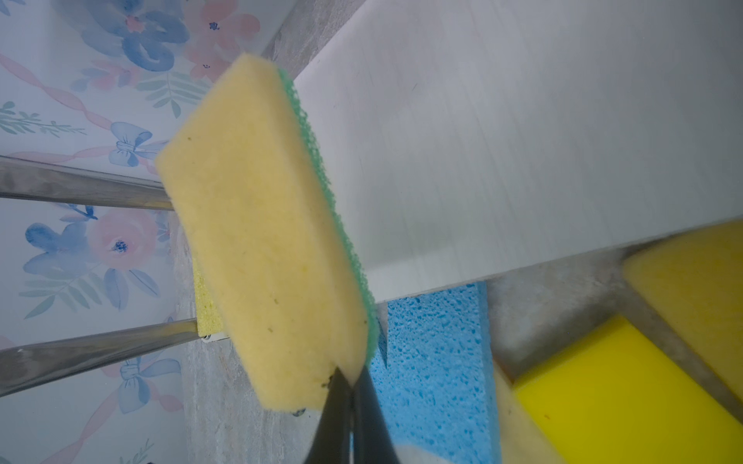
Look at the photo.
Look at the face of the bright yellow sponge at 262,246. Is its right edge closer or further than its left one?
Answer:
Closer
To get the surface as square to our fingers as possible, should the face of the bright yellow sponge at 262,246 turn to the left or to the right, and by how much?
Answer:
Turn it 30 deg right
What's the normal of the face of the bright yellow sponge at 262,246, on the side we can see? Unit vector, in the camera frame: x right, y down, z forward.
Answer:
(-0.41, 0.19, -0.89)
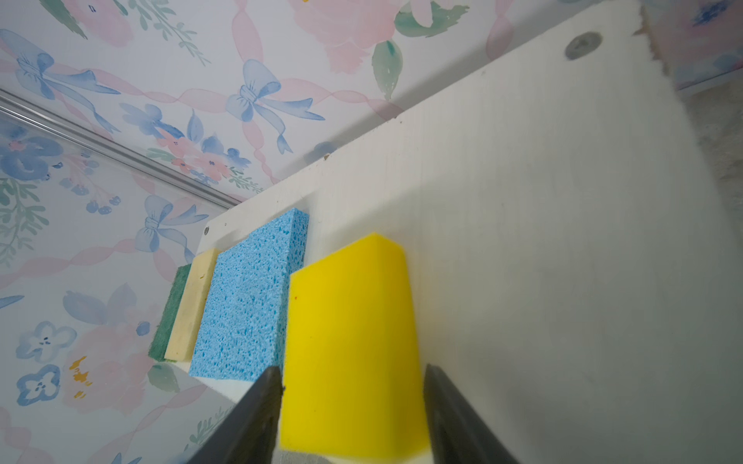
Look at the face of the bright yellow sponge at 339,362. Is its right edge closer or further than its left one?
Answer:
Closer
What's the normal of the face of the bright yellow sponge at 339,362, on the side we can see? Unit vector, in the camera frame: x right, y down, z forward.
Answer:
(-0.59, -0.40, -0.70)
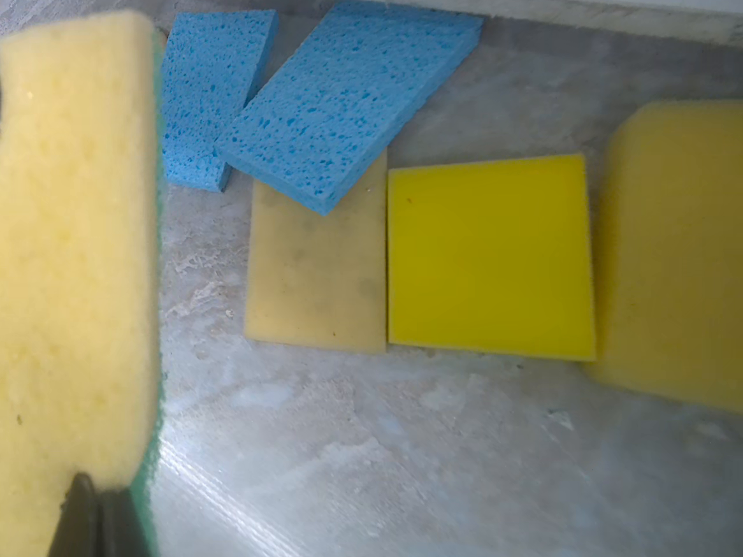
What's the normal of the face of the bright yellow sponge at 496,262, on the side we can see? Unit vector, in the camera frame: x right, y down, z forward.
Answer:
(-0.01, -0.16, -0.99)
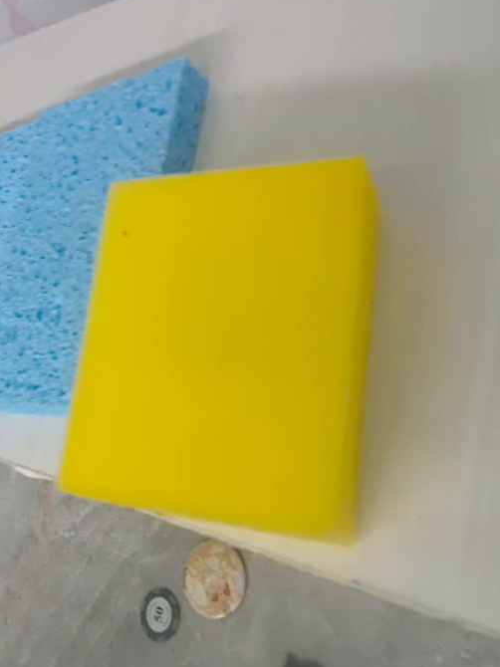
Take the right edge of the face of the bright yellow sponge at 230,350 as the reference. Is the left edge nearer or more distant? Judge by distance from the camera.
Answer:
More distant
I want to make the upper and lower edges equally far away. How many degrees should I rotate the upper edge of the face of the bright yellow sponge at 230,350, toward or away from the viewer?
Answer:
Turn it 16 deg toward the viewer
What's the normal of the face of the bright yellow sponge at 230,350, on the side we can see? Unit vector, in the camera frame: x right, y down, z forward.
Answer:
(-0.29, -0.29, -0.91)
